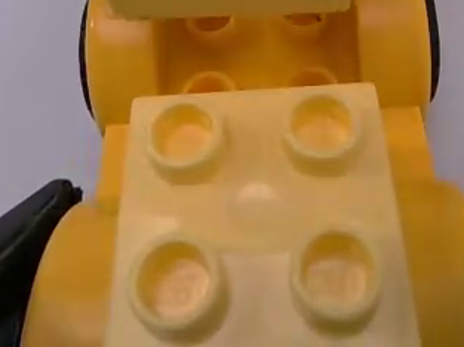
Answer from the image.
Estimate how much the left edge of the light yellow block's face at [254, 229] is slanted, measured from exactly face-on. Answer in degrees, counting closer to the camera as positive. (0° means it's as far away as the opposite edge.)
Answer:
-5
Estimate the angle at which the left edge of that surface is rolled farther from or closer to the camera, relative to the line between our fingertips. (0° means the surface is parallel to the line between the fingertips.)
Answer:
Farther from the camera by 2 degrees.
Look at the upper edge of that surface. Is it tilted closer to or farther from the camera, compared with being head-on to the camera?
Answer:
Farther from the camera.
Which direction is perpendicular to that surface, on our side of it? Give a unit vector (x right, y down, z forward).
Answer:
[-0.11, -0.39, -0.91]
